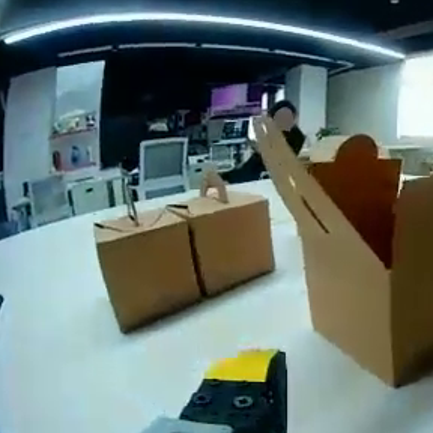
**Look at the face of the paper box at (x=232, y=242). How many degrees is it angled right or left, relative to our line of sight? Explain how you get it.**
Normal (right, down, forward): x=0.43, y=0.14, z=-0.89
Result: Right by 29°

